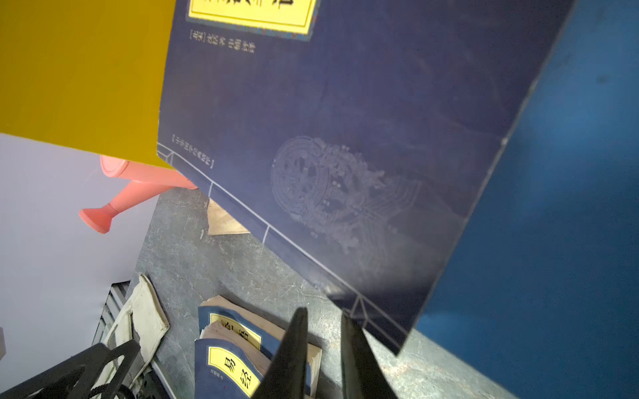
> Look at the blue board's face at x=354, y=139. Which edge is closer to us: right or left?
Right
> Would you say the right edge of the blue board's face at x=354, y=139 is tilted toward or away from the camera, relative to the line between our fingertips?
Toward
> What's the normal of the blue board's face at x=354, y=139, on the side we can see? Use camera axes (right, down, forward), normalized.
[-0.56, 0.03, -0.83]
